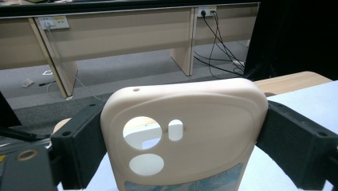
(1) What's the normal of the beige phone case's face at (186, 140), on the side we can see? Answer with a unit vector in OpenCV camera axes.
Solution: x=0.11, y=0.39, z=-0.91
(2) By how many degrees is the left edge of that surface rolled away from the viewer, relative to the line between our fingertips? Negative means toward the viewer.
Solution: -6
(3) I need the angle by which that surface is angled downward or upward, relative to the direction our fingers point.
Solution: Downward by 6 degrees.
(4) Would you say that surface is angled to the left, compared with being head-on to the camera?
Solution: Nope.
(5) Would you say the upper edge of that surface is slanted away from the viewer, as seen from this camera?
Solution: Nope.
